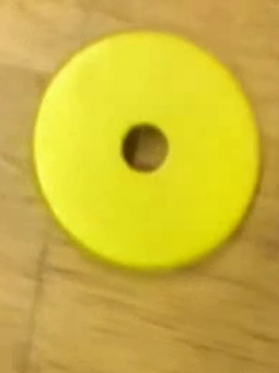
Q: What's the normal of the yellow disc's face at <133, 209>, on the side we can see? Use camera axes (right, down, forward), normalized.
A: x=0.03, y=-0.03, z=-1.00
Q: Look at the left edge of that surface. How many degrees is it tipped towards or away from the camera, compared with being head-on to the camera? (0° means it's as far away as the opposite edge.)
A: 2 degrees towards
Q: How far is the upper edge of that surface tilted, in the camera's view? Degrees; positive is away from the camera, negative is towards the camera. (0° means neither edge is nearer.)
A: 1
